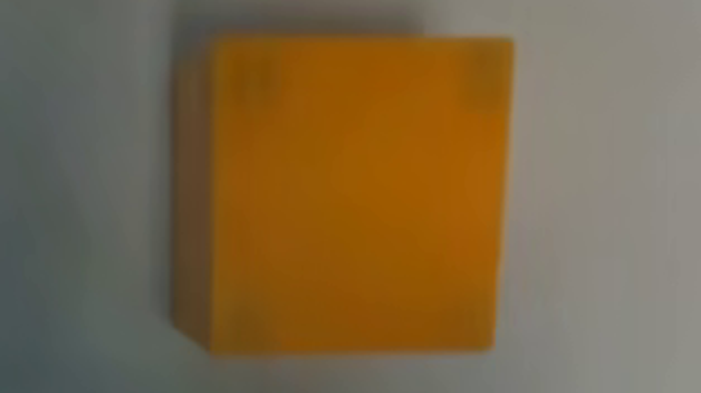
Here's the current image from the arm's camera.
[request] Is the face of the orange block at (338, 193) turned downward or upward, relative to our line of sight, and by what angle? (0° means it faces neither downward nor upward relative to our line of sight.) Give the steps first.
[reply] Normal (right, down, forward): [0.12, 0.03, -0.99]
Result: 2 degrees down
